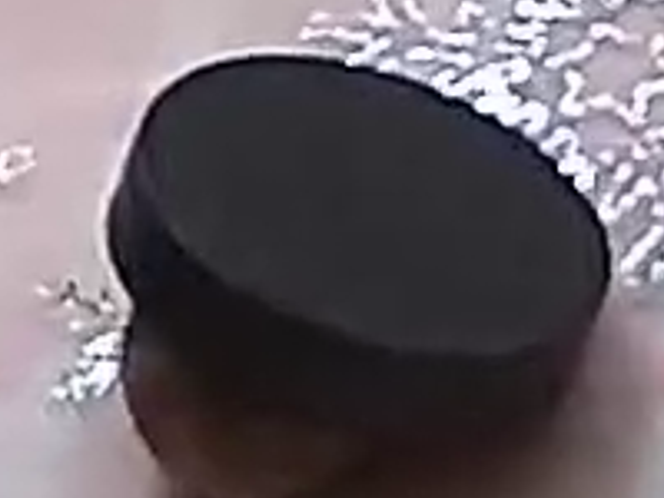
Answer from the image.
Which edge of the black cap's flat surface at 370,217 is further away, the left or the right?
right

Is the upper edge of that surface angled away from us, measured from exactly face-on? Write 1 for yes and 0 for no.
1

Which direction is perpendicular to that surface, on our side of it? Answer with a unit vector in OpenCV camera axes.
[0.20, -0.75, -0.63]

